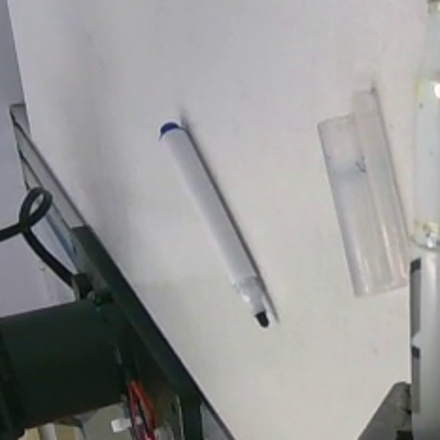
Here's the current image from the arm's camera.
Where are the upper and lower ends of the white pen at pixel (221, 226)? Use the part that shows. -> (170, 122) and (269, 324)
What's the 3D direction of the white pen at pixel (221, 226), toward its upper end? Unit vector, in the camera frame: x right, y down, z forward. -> (-0.35, -0.76, 0.54)
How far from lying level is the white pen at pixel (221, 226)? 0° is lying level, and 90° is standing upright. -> 1 degree
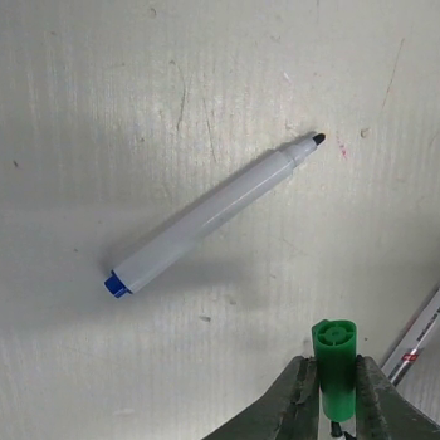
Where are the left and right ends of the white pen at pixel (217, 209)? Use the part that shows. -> (110, 291) and (321, 131)
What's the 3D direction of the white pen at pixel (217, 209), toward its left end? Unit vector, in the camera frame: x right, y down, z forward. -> (-0.79, 0.61, -0.08)
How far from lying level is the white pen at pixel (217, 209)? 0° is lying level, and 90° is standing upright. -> 1 degree
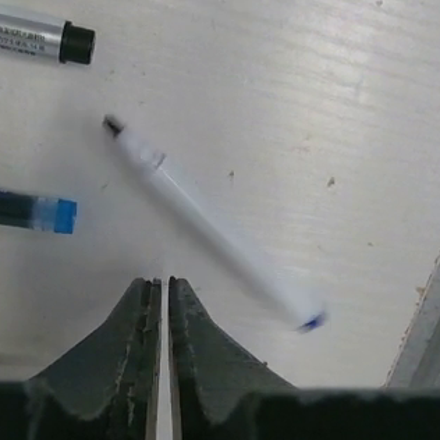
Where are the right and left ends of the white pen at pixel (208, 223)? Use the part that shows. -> (316, 329) and (103, 119)
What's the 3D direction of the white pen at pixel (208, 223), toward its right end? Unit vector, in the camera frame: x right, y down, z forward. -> (0.67, 0.67, 0.32)
